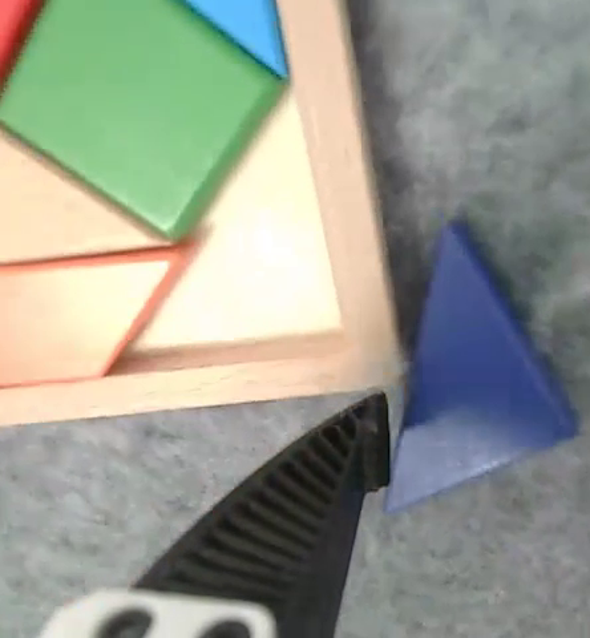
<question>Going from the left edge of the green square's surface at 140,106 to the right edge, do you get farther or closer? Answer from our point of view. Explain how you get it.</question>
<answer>Normal (right, down, forward): [-0.21, 0.39, -0.90]
Result: closer</answer>
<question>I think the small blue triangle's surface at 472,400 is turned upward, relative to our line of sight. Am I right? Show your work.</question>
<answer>Normal (right, down, forward): [-0.28, 0.39, -0.88]
Result: no</answer>
